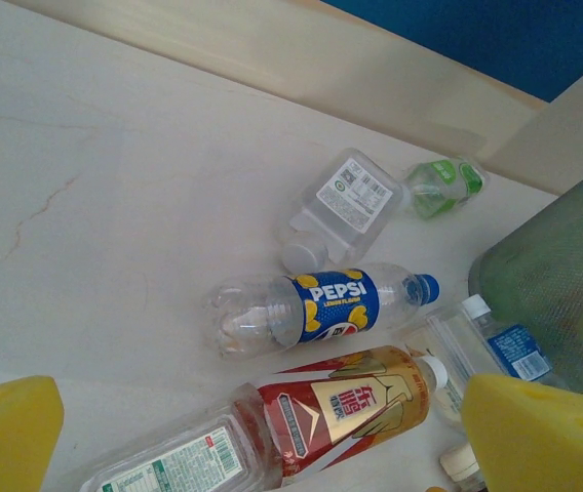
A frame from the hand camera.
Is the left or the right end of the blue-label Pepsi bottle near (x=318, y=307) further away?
right
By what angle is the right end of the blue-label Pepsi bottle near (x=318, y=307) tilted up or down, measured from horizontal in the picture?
10 degrees up
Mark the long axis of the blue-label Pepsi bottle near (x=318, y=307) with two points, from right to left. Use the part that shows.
(x=438, y=285) and (x=206, y=327)
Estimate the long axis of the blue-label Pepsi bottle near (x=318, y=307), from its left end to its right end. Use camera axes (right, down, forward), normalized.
[0.85, -0.08, 0.52]
